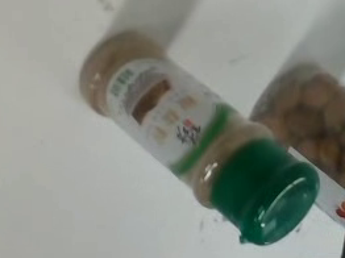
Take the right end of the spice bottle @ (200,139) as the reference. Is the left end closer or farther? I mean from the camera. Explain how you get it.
Ends: left (94,50); right (299,222)
Axis, right to left (right, down, forward): (-0.62, -0.55, 0.55)
Result: farther
